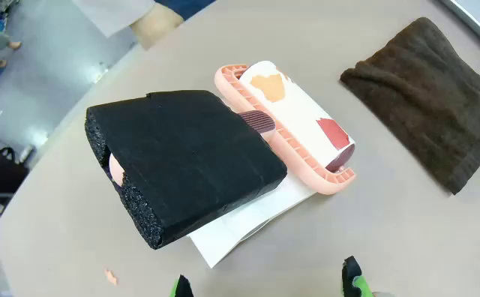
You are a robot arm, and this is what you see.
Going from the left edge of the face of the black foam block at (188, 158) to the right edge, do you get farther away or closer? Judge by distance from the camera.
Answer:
farther away
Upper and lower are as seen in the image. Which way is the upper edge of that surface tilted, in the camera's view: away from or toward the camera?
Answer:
away
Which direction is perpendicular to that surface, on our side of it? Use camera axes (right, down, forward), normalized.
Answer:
[0.44, -0.64, -0.64]
